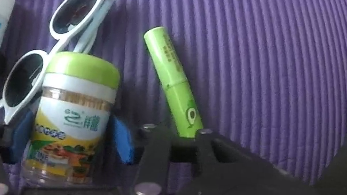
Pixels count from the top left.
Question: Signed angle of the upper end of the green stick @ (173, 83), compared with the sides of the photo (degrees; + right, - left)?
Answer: -21

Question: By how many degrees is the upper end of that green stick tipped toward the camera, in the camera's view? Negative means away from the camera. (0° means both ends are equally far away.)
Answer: -8

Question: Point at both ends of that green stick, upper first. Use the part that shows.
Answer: (151, 28) and (193, 138)

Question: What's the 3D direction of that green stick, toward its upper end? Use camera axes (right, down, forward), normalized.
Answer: x=-0.35, y=-0.93, z=0.09

